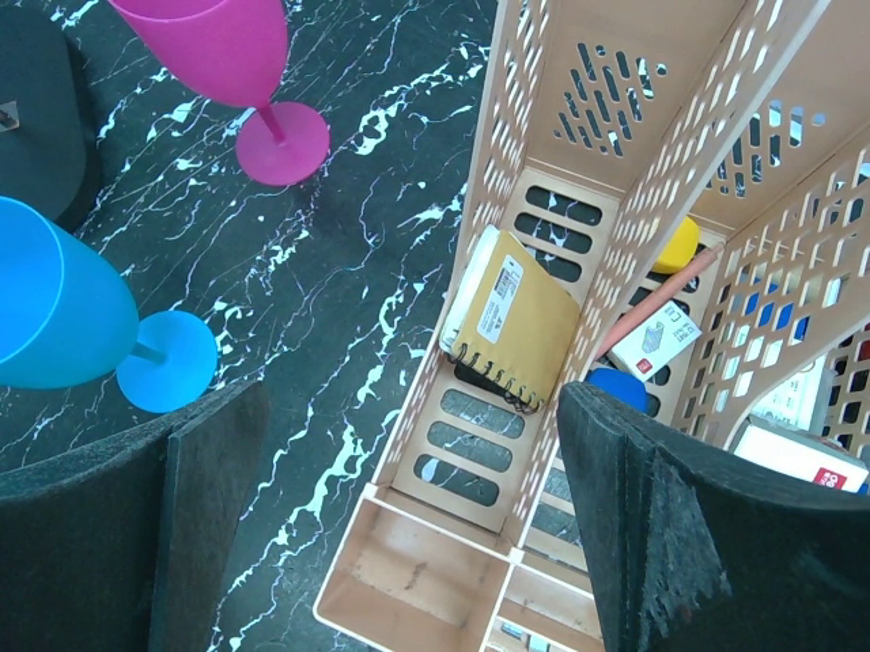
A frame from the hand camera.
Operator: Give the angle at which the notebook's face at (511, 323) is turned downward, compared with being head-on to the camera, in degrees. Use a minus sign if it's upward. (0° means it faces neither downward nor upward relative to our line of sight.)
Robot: 9
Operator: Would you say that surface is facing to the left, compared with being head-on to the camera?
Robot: no
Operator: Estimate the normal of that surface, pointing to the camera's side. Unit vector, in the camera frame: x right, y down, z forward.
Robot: [0.66, 0.10, -0.74]
